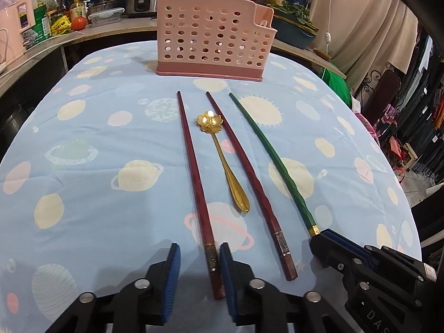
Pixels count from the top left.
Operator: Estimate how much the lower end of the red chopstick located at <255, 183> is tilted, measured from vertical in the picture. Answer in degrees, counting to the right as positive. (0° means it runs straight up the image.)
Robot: 25
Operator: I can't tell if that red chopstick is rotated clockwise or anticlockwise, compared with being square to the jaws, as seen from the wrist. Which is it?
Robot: Anticlockwise
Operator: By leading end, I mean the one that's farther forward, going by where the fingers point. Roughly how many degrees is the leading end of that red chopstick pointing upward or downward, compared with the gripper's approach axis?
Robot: Upward by 47°
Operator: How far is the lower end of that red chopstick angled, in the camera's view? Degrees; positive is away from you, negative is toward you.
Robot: -35
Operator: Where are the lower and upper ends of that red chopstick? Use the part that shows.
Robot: <293, 279> and <206, 91>
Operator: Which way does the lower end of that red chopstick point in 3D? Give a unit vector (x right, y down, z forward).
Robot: (0.31, 0.77, -0.55)
